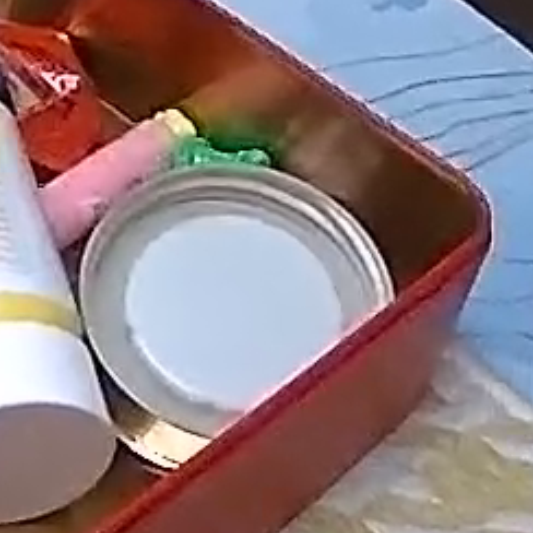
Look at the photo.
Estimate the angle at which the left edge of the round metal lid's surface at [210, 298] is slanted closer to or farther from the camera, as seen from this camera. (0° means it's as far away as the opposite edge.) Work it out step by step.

Normal (right, down, forward): x=0.19, y=-0.52, z=-0.83
Result: 11° closer.

